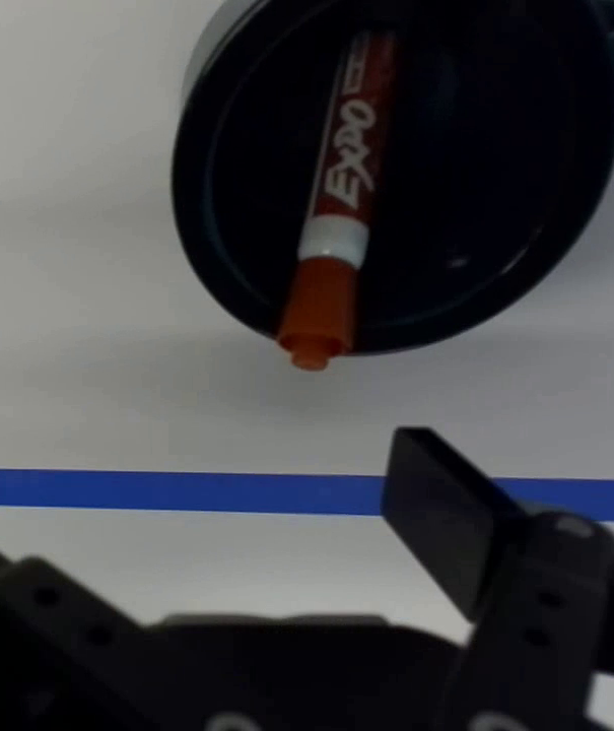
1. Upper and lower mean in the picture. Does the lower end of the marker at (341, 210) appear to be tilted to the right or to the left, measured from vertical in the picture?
Left.
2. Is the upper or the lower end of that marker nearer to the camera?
Lower.
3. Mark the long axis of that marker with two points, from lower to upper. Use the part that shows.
(310, 370) and (376, 31)
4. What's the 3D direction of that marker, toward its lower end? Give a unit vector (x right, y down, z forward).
(-0.17, 0.93, -0.32)
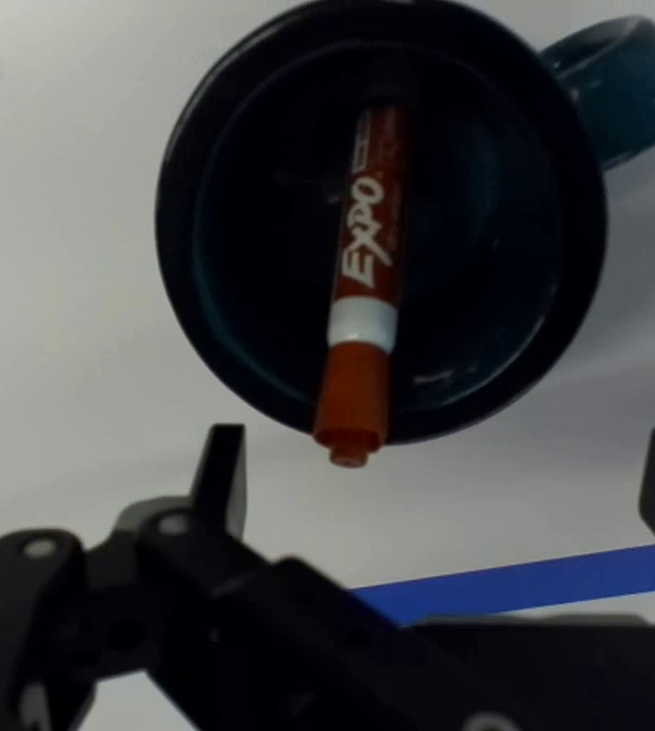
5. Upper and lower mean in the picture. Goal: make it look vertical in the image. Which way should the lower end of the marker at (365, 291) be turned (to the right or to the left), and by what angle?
Turn it right by 6 degrees.
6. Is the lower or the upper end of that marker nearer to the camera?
Lower.
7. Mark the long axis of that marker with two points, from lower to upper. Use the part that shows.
(346, 467) and (384, 105)
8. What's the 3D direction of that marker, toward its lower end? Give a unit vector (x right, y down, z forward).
(-0.11, 0.92, -0.37)
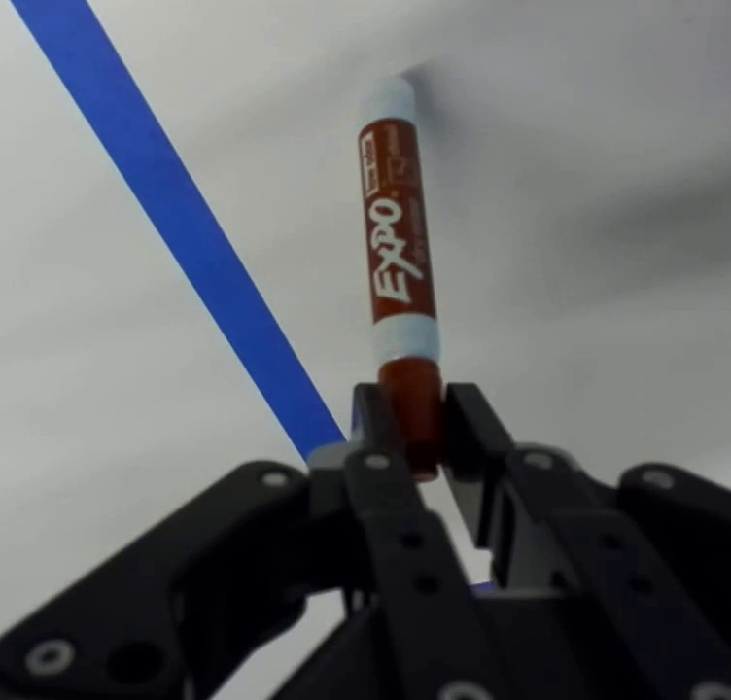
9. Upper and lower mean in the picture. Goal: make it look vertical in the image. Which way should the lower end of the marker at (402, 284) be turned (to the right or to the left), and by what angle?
Turn it left by 6 degrees.
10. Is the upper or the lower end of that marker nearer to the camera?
Lower.
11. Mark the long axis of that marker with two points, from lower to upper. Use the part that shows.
(422, 481) and (381, 79)
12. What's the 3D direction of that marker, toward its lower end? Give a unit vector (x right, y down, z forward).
(0.06, 0.90, -0.43)
